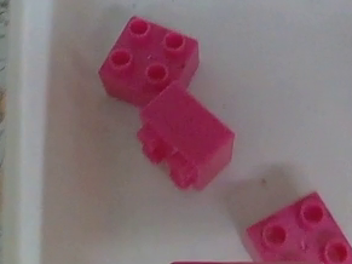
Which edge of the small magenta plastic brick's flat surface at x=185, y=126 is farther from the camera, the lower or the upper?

upper

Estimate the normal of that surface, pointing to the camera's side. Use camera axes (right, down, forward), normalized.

(-0.12, -0.33, -0.94)

